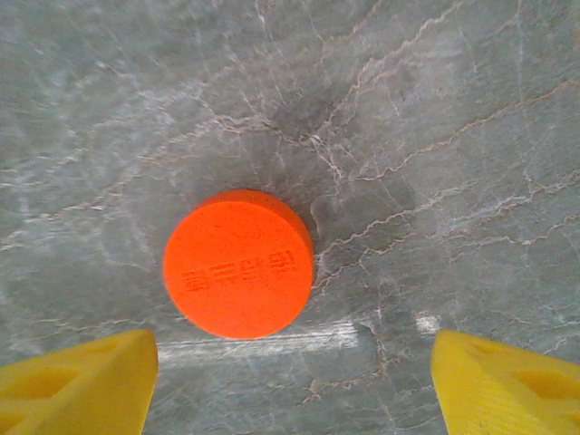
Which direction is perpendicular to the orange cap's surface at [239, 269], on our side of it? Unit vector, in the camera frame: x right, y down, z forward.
[-0.05, 0.25, -0.97]

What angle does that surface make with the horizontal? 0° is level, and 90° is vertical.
1°

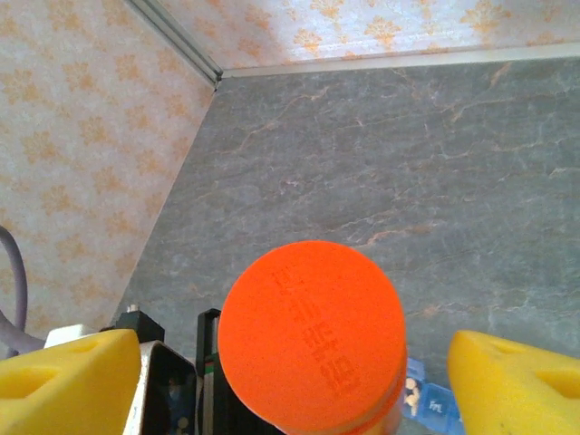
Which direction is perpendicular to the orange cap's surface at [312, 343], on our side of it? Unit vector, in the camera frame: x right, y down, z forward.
[-0.16, -0.58, -0.80]

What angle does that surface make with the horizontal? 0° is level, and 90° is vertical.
23°

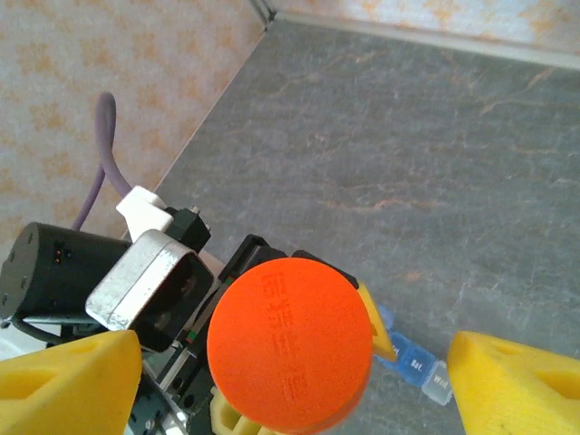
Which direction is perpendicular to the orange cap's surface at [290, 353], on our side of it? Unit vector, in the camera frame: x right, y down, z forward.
[-0.09, -0.43, -0.90]

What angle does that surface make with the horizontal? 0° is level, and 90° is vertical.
22°

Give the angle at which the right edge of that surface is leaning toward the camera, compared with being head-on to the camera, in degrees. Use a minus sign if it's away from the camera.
5

